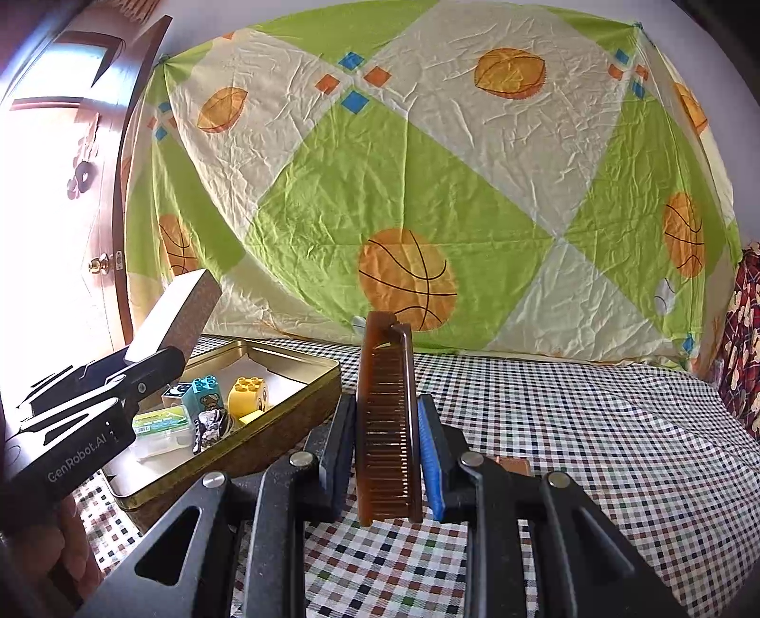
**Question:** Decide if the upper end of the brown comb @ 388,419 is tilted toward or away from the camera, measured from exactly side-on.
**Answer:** Away

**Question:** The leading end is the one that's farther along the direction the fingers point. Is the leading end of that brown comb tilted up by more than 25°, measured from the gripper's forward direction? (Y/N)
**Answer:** Y

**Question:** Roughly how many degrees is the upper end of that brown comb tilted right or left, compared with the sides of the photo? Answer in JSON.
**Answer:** {"direction": "left", "degrees": 2}

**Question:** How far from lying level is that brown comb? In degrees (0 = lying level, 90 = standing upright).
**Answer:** 35°

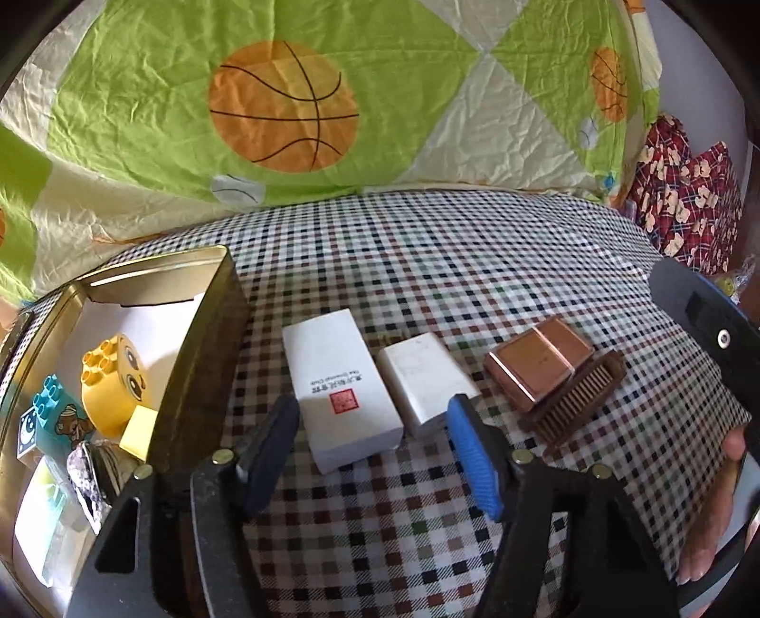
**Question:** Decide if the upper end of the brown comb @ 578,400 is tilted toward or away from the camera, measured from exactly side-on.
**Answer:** Away

